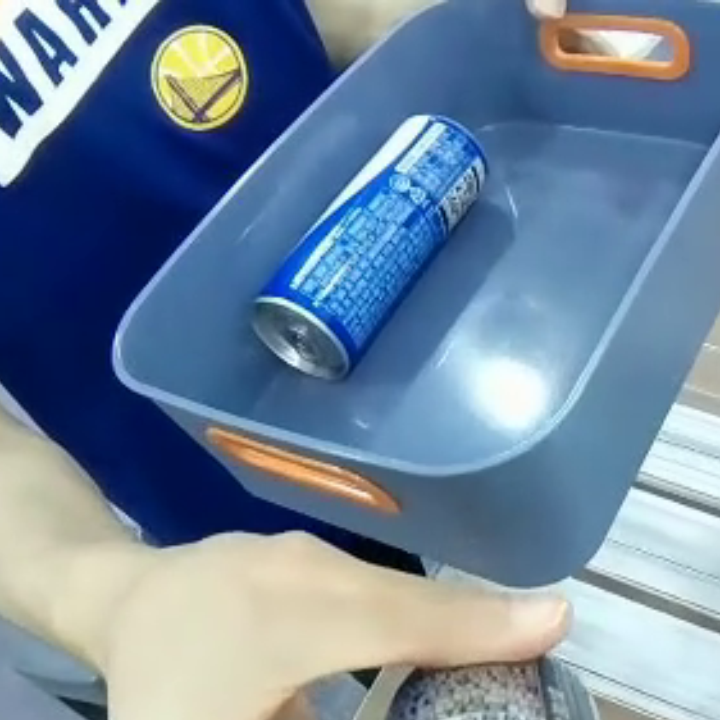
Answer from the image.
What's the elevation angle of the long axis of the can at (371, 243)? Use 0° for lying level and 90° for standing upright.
3 degrees.
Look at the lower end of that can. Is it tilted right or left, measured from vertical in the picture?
Left.
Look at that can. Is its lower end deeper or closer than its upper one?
Closer.
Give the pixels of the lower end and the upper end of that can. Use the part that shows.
(282, 360) and (465, 129)
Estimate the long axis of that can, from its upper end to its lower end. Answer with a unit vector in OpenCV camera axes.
x=-0.52, y=0.75, z=-0.40
